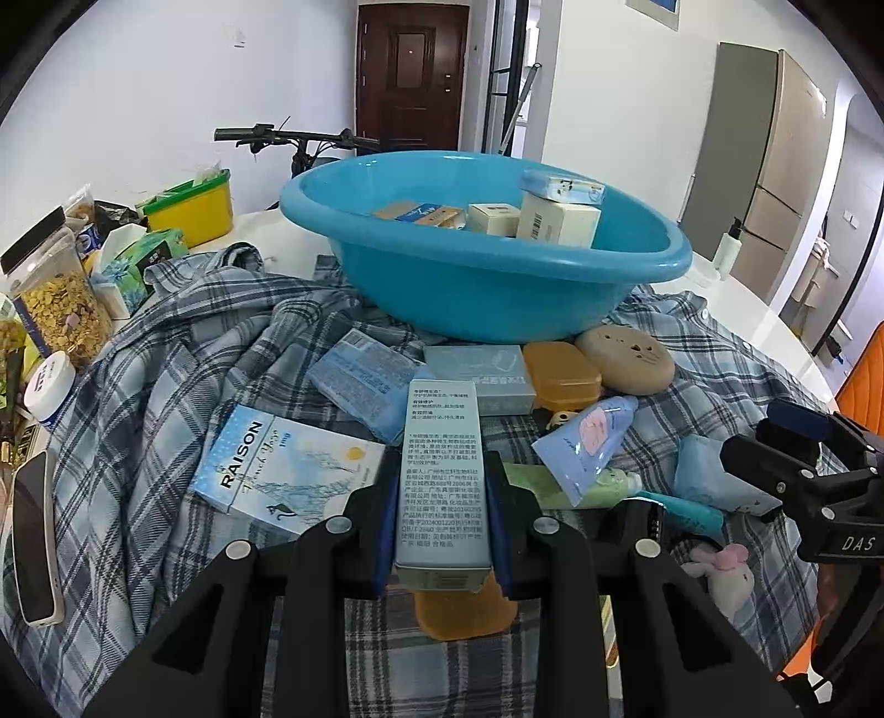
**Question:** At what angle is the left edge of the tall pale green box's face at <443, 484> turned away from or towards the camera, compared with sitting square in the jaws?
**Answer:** 1 degree away

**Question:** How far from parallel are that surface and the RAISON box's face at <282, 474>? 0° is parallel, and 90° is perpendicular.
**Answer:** 7 degrees

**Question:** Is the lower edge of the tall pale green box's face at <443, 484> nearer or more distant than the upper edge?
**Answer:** nearer

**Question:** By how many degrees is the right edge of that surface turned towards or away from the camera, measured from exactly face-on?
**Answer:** 1 degree away

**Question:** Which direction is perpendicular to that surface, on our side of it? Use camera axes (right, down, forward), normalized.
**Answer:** [0.01, -0.74, -0.67]

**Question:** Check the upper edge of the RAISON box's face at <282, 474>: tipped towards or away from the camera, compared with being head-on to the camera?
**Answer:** away

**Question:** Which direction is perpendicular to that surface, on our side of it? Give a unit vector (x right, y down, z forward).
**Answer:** [0.13, -0.71, -0.70]

